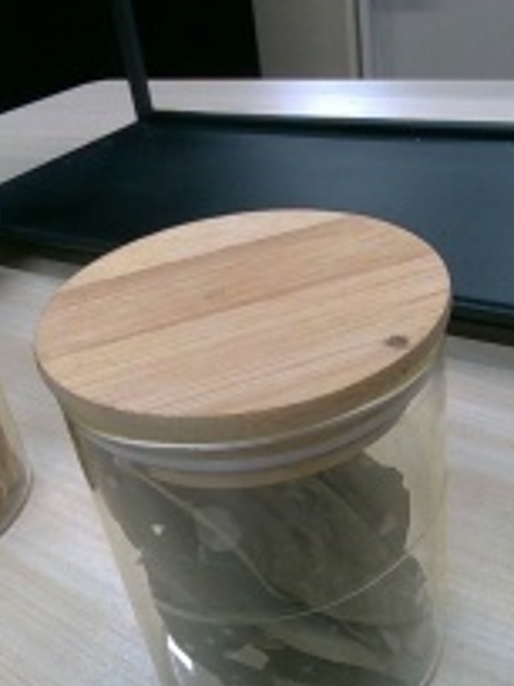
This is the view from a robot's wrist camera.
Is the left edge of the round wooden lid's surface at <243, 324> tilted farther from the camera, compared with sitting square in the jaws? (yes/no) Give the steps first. Normal (right, down, forward): x=-0.13, y=-0.83, z=-0.54
Line between the fingertips: x=1.00, y=0.01, z=0.01
Result: Yes
